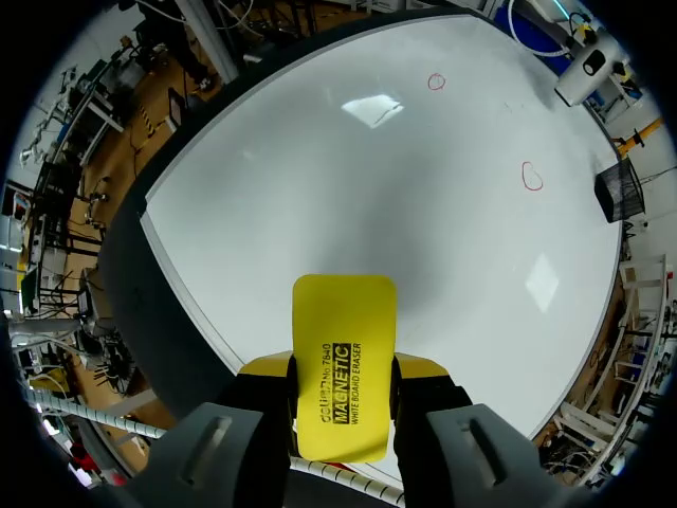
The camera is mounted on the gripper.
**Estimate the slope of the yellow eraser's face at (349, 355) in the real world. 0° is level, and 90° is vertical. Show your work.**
Normal (right, down, forward): (-0.01, -0.27, -0.96)
Up: (-0.07, -0.13, -0.99)
Result: 9°

